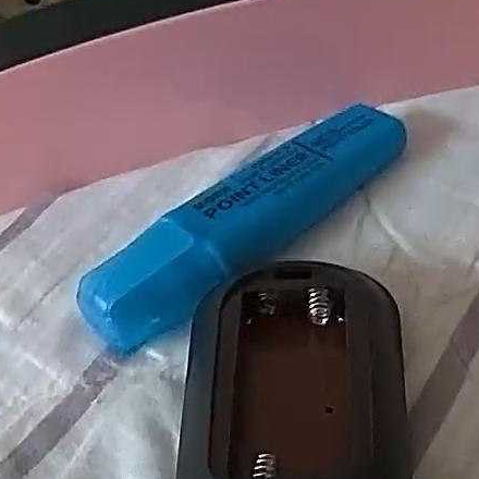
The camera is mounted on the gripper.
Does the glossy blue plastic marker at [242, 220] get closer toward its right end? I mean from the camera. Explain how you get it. Ends: right [395, 111]; left [93, 334]
Axis, left to right (right, down, forward): [0.69, -0.53, 0.49]
Result: nope
